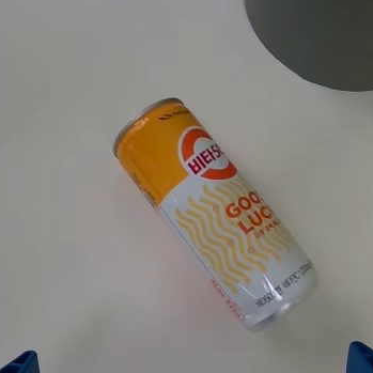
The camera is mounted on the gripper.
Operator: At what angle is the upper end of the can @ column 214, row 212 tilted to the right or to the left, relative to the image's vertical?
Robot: Left by 37°
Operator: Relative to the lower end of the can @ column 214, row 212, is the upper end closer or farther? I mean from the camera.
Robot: Farther
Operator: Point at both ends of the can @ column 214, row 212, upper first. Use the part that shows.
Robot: column 141, row 112 and column 287, row 310
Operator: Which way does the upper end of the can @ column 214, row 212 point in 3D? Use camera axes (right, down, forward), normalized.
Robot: [-0.58, -0.78, 0.24]
